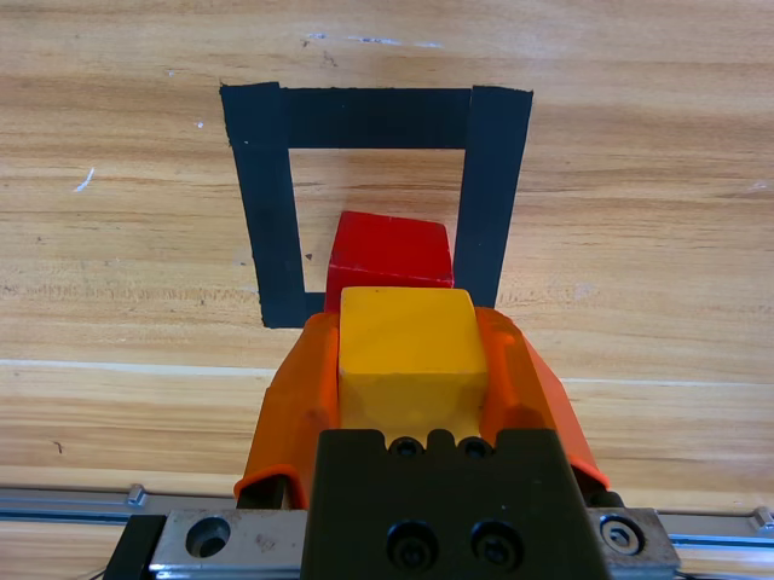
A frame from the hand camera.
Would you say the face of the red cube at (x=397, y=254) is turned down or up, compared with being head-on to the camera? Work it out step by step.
Normal (right, down, forward): (0.14, -0.82, -0.55)
Result: up

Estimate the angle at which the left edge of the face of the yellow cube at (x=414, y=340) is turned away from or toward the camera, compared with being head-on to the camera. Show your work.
Normal (right, down, forward): (0.04, -0.73, -0.68)
Result: toward by 6°

